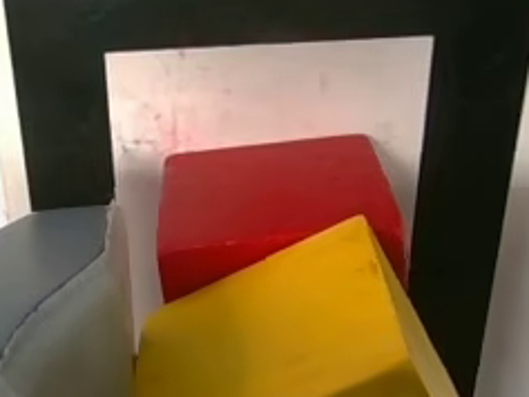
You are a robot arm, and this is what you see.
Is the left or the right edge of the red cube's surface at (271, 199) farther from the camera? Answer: The left edge
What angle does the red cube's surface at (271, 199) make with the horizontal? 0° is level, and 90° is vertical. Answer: 89°
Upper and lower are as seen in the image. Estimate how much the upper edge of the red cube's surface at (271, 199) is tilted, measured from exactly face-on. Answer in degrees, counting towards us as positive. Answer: -64
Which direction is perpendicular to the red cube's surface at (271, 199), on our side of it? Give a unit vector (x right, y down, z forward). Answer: (-0.08, -0.90, -0.44)
